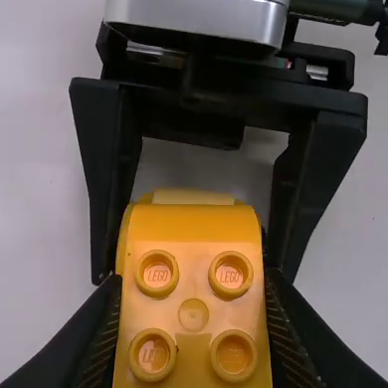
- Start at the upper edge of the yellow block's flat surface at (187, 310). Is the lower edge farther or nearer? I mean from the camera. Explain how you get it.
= Normal (right, down, forward): (0.03, -0.41, -0.91)
Result: Nearer.
